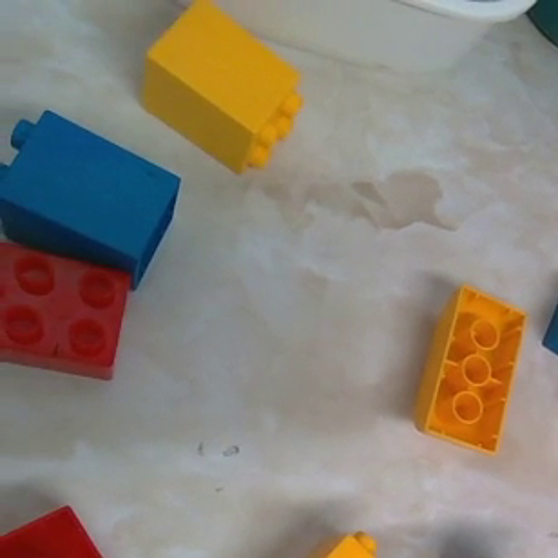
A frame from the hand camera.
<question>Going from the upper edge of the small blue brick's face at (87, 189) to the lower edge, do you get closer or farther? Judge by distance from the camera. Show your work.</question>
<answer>Normal (right, down, forward): (0.21, -0.34, -0.92)
Result: closer</answer>
